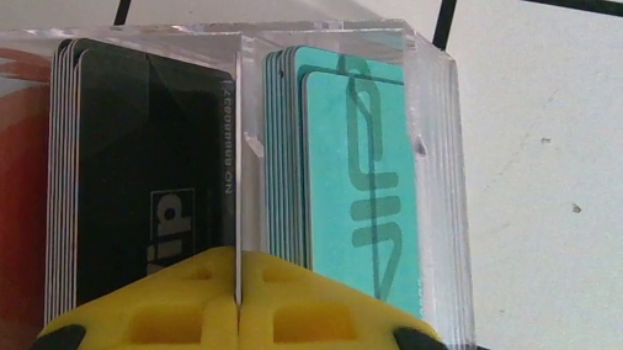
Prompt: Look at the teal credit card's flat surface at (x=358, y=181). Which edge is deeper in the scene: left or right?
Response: the right edge

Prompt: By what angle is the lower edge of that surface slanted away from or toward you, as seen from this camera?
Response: away from me by 2°

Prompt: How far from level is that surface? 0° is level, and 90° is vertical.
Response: 42°

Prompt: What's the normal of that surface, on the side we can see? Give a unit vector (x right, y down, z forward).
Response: x=0.64, y=0.02, z=-0.77

